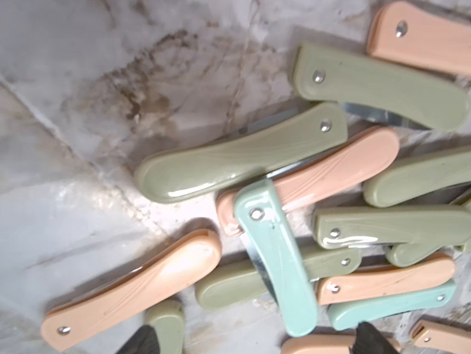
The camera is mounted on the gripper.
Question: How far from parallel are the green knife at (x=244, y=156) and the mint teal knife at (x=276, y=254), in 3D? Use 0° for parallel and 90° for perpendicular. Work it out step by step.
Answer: Ends: right (x=347, y=121); left (x=139, y=193)
Axis, left to right (right, down, forward): (0.95, -0.31, 0.05)
Other ends: upper (x=247, y=185); lower (x=308, y=333)
Other axis, lower to upper: (-0.38, -0.83, -0.40)
Result: 83 degrees

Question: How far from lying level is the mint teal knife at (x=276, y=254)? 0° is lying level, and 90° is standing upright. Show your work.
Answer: Ends: upper (x=247, y=185); lower (x=308, y=333)
Axis, lower to upper (right, down, forward): (-0.38, -0.83, -0.40)
Up: (0.16, 0.40, -0.90)
Result: 2 degrees

